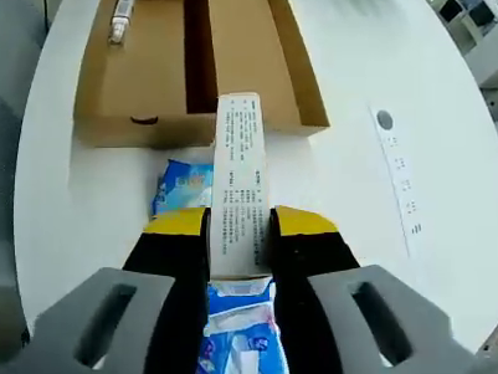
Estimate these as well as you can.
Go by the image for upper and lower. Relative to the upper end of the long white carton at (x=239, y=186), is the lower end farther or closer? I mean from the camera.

Closer.

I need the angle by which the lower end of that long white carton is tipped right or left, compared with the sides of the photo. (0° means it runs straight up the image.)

Left by 2 degrees.

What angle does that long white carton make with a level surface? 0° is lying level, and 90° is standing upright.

10 degrees.

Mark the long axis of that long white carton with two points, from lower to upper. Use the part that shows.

(x=237, y=279) and (x=242, y=93)

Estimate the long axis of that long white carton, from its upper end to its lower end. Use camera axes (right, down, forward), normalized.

(-0.01, 0.93, -0.37)

